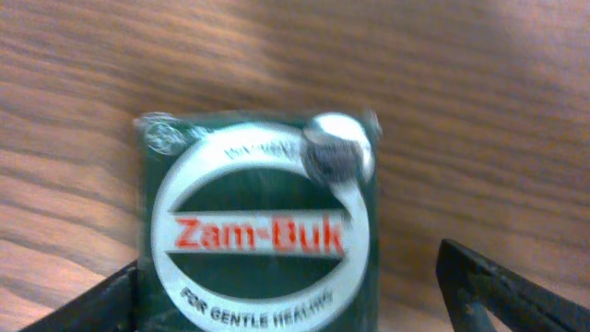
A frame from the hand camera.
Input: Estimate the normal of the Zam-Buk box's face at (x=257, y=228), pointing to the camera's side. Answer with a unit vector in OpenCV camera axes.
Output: (-0.01, -0.04, -1.00)
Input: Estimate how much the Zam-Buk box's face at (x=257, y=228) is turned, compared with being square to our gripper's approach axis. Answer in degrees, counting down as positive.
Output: -27
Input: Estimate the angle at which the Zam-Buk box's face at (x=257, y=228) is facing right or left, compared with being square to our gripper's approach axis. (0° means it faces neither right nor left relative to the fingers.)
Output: 1 deg left
